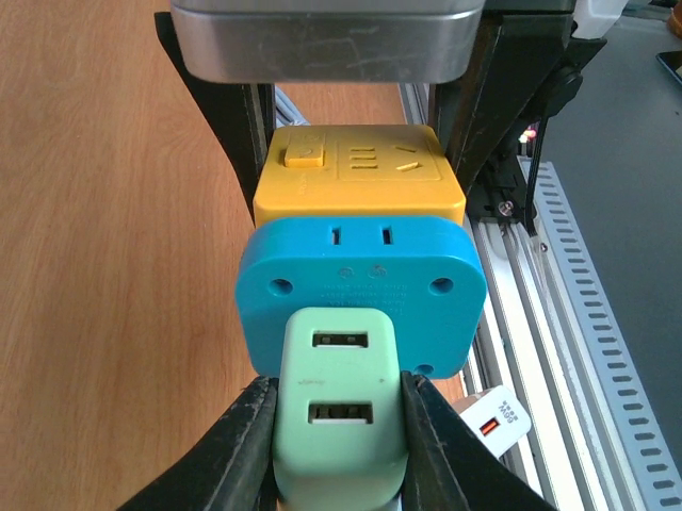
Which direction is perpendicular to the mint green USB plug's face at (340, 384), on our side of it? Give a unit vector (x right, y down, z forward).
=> x=0.04, y=-0.74, z=-0.67
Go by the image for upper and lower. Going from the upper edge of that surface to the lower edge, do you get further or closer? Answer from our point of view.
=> Closer.
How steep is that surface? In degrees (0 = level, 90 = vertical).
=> 23°.
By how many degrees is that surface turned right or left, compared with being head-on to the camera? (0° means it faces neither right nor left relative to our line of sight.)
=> Right by 2°.
